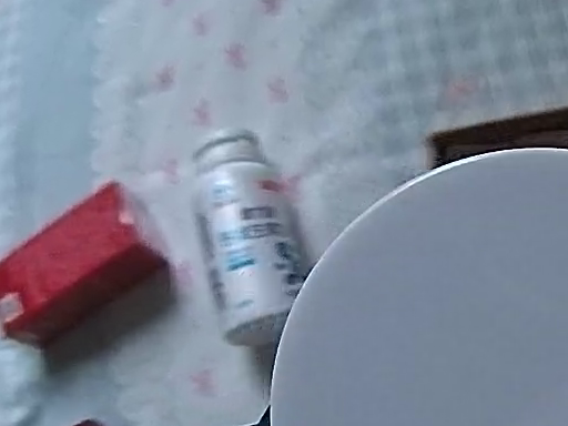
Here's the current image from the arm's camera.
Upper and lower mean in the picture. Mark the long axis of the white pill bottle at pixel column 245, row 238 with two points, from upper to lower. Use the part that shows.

column 228, row 130 and column 267, row 345

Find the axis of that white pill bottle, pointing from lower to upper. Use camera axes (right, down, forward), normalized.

x=-0.18, y=-0.89, z=0.41

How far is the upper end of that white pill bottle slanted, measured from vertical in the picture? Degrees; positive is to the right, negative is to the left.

-10

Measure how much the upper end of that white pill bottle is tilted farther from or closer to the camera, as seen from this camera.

23° farther.

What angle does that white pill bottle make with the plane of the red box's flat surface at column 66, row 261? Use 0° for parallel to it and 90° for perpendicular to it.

5°.

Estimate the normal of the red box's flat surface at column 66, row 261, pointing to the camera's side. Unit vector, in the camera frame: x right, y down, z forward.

x=-0.22, y=-0.29, z=-0.93

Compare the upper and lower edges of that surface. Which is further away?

Upper.

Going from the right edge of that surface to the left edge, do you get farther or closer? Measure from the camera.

Farther.

